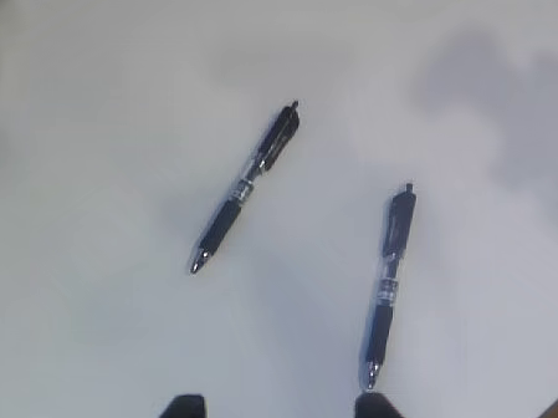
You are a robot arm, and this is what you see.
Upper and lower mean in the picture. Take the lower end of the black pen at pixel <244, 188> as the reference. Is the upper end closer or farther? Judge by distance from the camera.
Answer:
Farther
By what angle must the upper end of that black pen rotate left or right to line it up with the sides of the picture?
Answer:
Turn it 33° left
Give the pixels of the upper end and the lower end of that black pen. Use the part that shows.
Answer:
<299, 102> and <190, 272>
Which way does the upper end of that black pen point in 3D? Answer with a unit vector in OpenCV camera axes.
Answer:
[0.48, -0.77, 0.43]
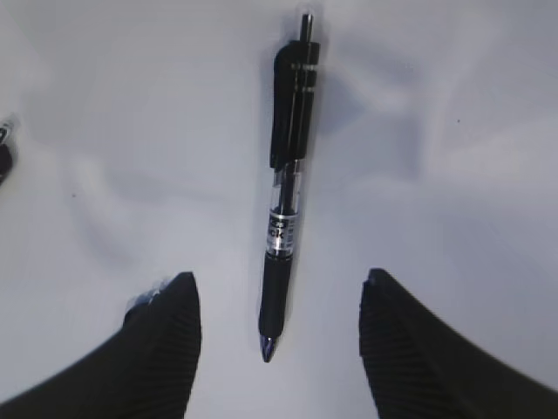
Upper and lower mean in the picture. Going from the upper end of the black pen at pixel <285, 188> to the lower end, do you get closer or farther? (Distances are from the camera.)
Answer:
Farther
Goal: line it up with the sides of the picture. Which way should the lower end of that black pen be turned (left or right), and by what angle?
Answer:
Turn it 5° right
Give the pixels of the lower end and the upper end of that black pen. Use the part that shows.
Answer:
<269, 362> and <301, 14>
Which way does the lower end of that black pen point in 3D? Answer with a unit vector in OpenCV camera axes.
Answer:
[-0.08, 0.93, 0.35]
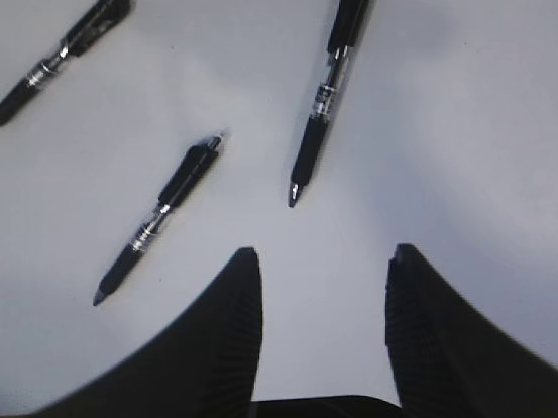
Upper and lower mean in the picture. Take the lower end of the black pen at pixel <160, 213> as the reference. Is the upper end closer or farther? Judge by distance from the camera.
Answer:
Closer
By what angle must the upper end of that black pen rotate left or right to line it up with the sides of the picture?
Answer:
Turn it 35° left
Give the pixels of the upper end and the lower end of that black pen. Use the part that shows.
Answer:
<218, 131> and <95, 305>
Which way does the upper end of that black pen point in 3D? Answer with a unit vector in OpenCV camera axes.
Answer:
[0.57, -0.71, -0.41]
